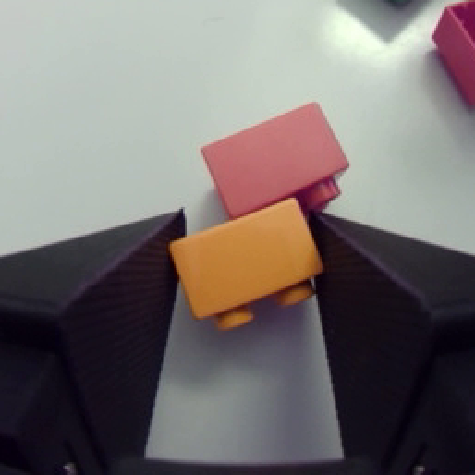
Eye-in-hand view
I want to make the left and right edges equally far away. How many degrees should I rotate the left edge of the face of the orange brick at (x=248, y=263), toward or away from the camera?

Turn it 3 degrees away from the camera.

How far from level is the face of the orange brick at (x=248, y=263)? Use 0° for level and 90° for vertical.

10 degrees.

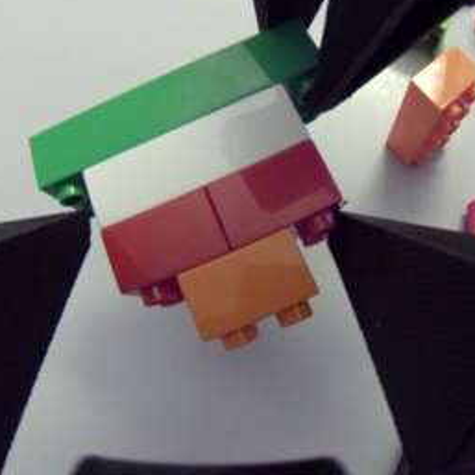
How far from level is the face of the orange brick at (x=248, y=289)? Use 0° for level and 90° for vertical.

3 degrees.

